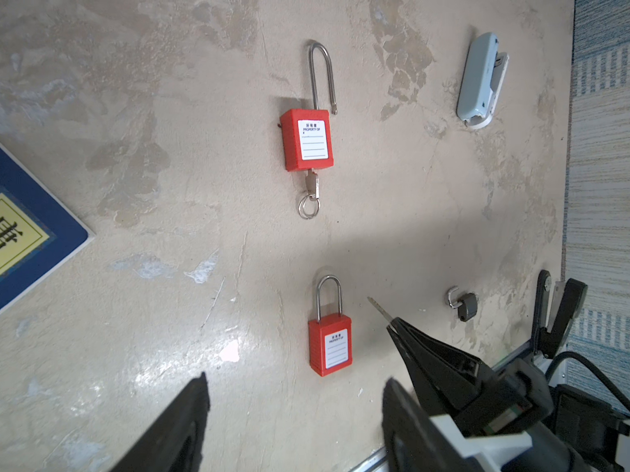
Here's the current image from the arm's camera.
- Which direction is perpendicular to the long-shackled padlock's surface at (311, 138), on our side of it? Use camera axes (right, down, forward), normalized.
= (0.56, 0.05, -0.83)
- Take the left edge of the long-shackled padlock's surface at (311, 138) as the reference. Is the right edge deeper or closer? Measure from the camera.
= Deeper
